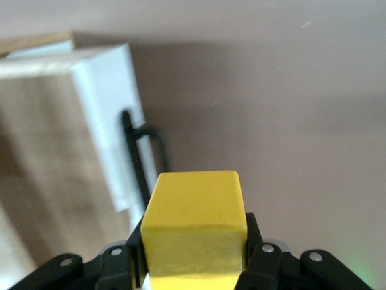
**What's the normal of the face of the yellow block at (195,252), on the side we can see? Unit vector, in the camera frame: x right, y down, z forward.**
[-0.07, 0.32, -0.95]

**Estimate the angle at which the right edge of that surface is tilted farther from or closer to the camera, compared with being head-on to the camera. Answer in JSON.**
{"direction": "closer", "degrees": 4}

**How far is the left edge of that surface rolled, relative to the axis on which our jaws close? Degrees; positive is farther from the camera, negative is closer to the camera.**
0

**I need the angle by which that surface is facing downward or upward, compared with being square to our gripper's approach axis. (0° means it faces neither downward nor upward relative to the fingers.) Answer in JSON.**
{"direction": "down", "degrees": 9}

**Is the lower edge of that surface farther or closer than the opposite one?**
farther

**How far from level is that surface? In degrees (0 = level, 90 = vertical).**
13°

